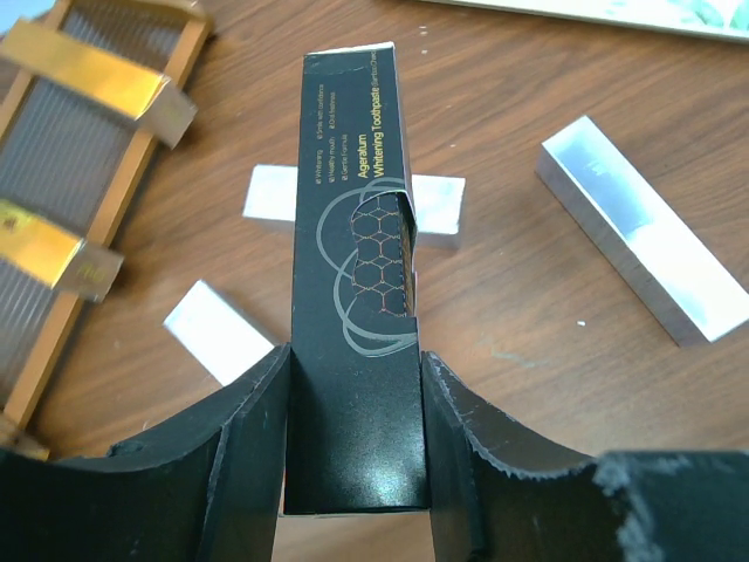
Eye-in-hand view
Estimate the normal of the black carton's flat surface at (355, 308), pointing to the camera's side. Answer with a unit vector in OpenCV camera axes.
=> (-0.14, -0.45, -0.88)
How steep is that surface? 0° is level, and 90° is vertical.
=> 14 degrees
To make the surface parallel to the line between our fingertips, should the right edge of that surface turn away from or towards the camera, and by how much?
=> Turn it away from the camera by 8 degrees
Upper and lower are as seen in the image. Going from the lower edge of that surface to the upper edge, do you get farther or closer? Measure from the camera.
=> Farther
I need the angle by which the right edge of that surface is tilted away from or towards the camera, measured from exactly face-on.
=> Towards by 11 degrees
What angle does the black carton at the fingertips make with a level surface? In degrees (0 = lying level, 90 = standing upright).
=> 14 degrees
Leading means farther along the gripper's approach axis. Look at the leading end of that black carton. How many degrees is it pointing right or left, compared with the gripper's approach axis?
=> Left by 2 degrees
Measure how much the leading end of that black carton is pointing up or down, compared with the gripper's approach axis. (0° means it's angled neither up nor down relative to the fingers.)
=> Up by 15 degrees
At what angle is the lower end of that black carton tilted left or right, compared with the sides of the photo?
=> 0 degrees
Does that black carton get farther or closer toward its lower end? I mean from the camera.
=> Closer
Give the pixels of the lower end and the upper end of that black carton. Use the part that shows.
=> (353, 512) and (352, 43)
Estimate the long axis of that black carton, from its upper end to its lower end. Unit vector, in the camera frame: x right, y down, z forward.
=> (0.02, 0.89, -0.46)
